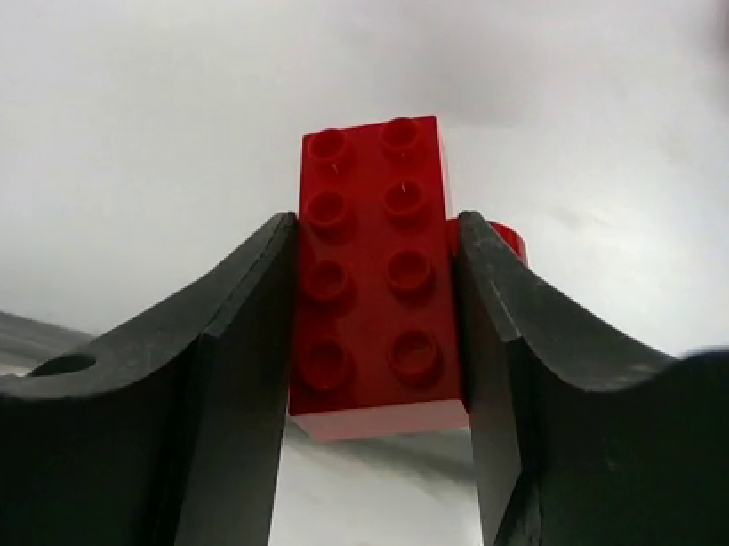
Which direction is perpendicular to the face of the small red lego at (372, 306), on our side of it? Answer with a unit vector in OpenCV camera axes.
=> [-0.18, -0.56, -0.81]
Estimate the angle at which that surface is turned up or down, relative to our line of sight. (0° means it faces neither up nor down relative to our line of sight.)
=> Up by 32°
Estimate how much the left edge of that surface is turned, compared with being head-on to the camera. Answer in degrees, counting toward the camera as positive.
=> -11
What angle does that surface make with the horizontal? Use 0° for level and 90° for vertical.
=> 59°
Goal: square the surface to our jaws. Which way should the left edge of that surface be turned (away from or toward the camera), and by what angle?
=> Turn it toward the camera by 7°
